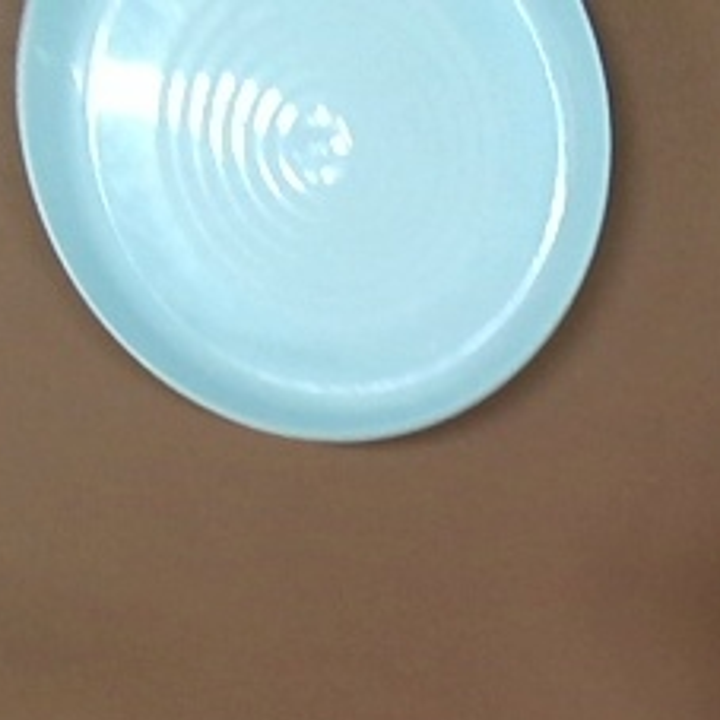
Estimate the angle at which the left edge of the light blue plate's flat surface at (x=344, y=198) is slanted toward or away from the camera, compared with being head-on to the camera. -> Away from the camera by 8°.
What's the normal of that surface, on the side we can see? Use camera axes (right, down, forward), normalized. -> x=-0.14, y=0.02, z=-0.99
